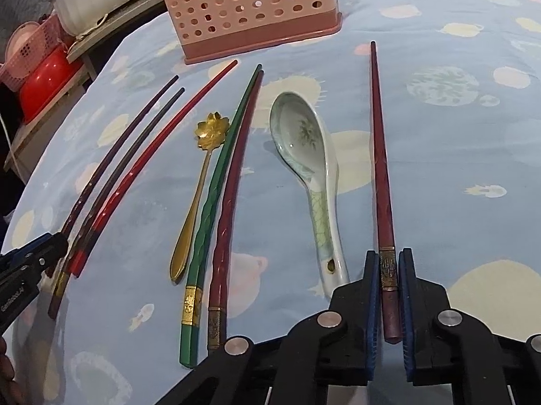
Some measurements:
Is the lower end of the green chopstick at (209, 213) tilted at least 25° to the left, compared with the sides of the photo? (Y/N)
N
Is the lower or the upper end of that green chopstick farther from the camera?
the upper end
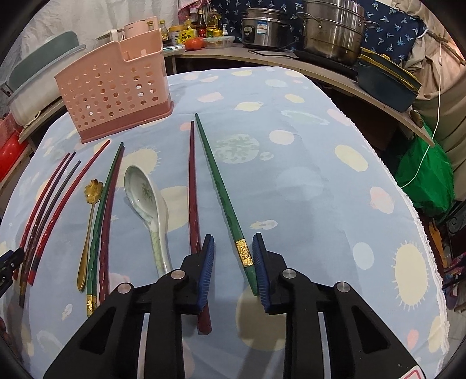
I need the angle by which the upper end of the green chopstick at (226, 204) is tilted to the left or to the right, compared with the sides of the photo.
19° to the left
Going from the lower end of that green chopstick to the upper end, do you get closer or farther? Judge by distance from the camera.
farther
